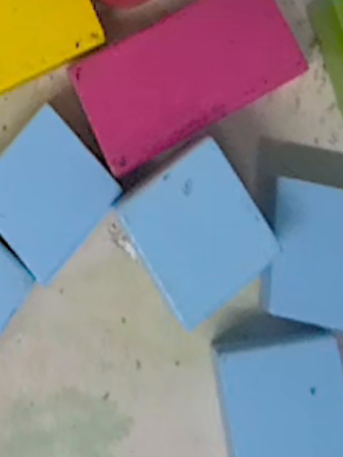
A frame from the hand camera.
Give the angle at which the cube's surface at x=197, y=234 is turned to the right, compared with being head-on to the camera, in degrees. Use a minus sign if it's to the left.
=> 8
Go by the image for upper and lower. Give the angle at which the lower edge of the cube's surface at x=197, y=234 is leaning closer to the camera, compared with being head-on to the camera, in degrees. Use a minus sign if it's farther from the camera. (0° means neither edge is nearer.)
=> -3
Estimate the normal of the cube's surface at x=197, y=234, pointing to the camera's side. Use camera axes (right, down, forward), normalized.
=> (0.11, 0.06, -0.99)
